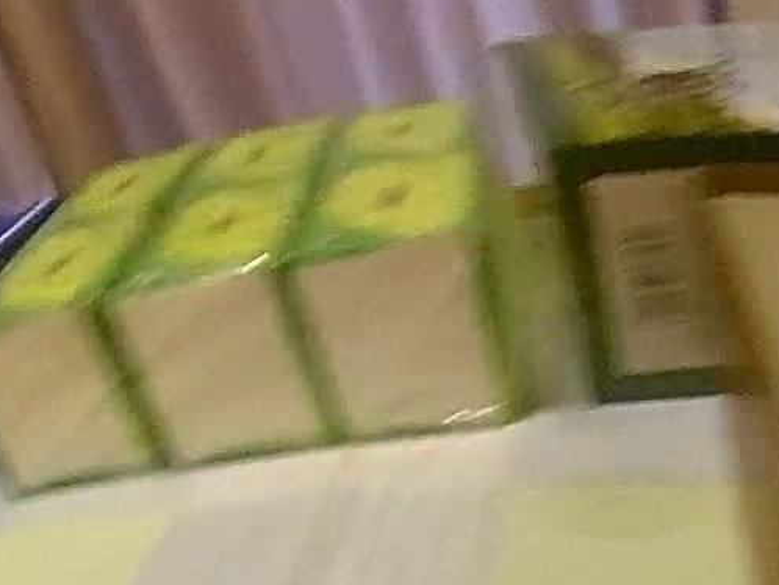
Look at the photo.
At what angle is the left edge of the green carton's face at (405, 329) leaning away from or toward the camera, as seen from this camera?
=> 3° away
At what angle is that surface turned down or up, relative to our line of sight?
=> 23° down
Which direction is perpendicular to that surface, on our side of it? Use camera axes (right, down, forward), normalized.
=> (-0.05, 0.37, -0.93)
